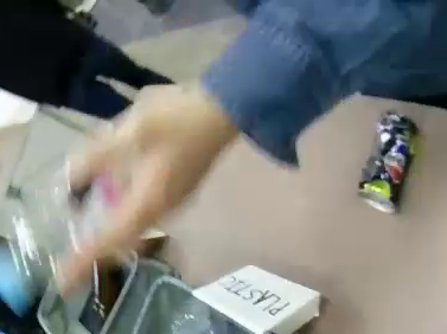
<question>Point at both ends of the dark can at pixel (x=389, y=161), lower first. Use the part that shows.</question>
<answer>(x=374, y=207) and (x=401, y=114)</answer>
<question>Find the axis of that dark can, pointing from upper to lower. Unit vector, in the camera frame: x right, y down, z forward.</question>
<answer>x=-0.38, y=0.90, z=-0.21</answer>
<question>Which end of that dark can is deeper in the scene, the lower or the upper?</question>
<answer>Upper.</answer>
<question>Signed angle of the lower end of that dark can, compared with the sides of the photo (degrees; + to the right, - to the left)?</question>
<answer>-16</answer>
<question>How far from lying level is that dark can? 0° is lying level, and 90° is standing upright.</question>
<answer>0°.</answer>
